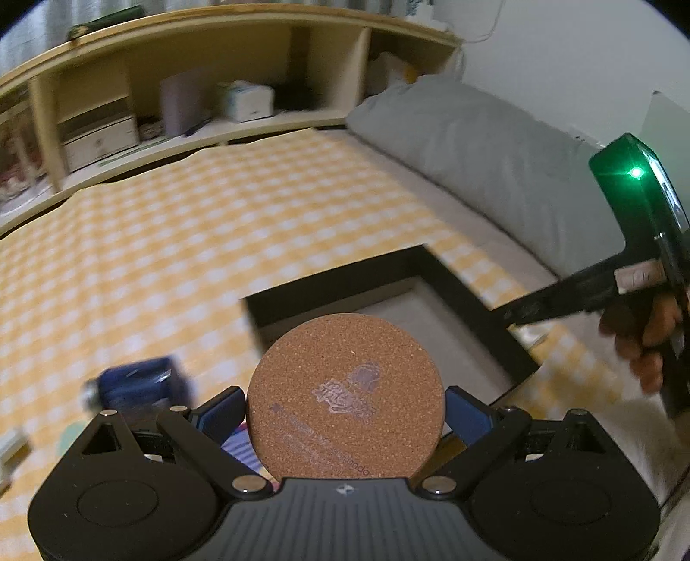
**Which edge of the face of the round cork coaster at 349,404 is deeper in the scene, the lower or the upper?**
Upper.

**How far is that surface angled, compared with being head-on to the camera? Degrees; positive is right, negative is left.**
-1

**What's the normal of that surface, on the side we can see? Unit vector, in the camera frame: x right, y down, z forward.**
(-0.03, -0.55, -0.84)

